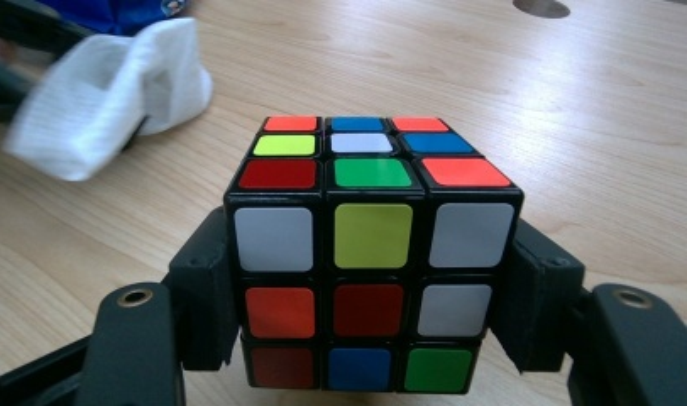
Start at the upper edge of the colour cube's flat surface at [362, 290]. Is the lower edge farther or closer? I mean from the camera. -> Farther
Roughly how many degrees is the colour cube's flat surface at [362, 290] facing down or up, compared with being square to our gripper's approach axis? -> 5° down
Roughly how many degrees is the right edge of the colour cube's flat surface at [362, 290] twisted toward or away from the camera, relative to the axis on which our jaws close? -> 0°
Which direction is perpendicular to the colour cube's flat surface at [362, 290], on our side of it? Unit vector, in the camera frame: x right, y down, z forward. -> x=0.04, y=0.39, z=-0.92
